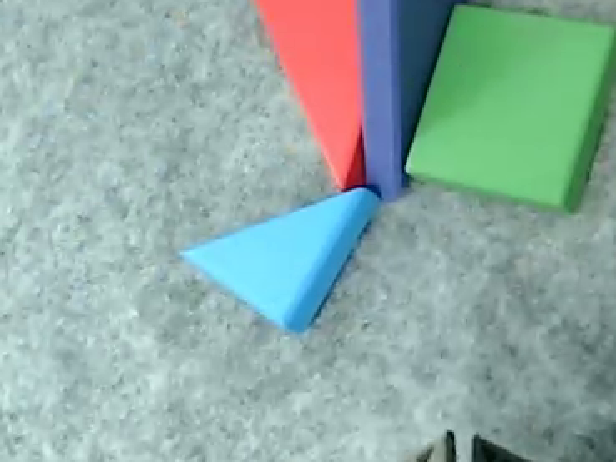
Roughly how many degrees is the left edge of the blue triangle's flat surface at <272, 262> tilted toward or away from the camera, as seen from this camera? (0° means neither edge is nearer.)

38 deg away from the camera

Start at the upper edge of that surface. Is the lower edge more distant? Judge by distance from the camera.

no

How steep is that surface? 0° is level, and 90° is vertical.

1 deg

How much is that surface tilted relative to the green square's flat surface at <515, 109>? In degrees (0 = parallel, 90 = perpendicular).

2 deg

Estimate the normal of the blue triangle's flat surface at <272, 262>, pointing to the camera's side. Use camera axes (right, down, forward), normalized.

[-0.57, -0.27, -0.78]

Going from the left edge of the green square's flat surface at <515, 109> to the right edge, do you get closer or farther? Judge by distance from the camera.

closer

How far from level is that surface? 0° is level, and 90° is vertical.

2 deg

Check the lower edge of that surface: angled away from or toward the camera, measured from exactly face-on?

toward the camera

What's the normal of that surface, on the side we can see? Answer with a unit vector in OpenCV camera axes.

[-0.56, -0.24, -0.80]

